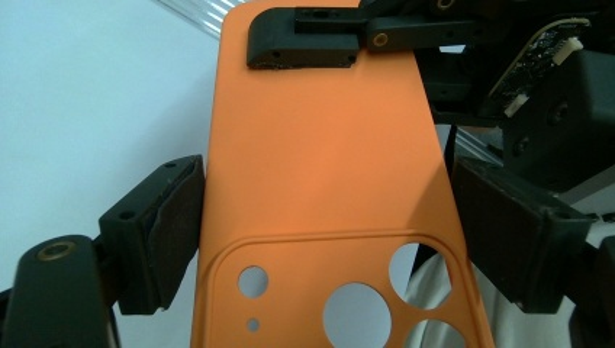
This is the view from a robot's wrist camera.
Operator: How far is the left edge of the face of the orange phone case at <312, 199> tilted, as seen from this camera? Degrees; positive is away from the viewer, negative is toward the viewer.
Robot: 1
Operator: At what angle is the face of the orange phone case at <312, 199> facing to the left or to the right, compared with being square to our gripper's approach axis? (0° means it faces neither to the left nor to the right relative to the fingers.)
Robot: 2 degrees left.
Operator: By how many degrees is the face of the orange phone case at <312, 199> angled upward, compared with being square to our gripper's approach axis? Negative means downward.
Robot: 40
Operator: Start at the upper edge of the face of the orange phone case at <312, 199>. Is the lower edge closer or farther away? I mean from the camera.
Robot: Closer.
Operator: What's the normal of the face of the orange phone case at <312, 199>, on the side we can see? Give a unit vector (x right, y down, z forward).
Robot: x=-0.03, y=-0.39, z=-0.92
